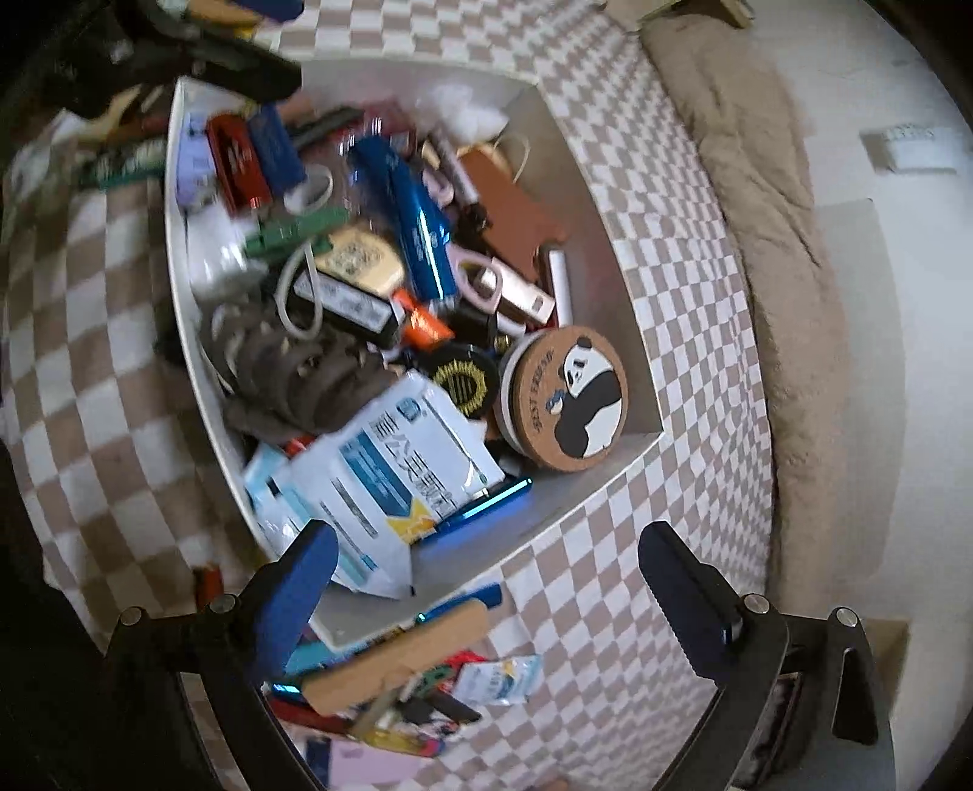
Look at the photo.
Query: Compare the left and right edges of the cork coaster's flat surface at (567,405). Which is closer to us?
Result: left
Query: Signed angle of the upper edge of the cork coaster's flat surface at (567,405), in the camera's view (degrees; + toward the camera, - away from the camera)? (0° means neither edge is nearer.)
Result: 3
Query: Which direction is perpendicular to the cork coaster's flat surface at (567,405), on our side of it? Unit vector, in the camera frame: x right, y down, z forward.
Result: (0.45, 0.01, -0.89)
